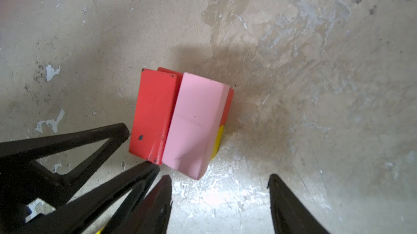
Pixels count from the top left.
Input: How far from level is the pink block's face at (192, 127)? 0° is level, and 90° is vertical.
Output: 1 degree.
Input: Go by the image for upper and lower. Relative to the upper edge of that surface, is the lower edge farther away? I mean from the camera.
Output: Yes.
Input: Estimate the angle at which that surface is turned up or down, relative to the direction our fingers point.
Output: 29 degrees up.
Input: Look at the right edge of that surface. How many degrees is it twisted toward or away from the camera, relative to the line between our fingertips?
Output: 17 degrees toward.
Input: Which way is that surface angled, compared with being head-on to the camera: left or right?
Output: Left.
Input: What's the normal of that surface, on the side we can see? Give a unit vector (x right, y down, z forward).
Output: (-0.35, 0.09, -0.93)
